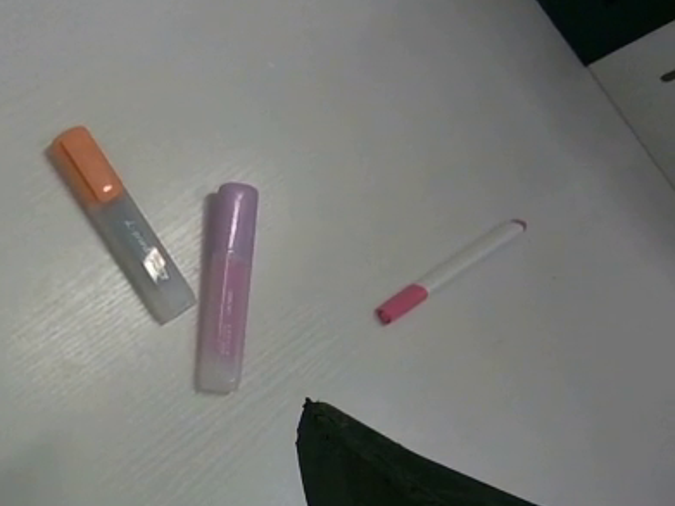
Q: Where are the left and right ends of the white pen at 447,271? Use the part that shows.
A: 377,318 and 523,218
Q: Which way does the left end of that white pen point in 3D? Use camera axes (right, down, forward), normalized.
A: (-0.70, 0.46, -0.55)
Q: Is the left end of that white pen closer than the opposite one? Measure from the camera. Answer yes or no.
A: yes
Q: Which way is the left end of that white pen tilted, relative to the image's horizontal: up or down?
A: down
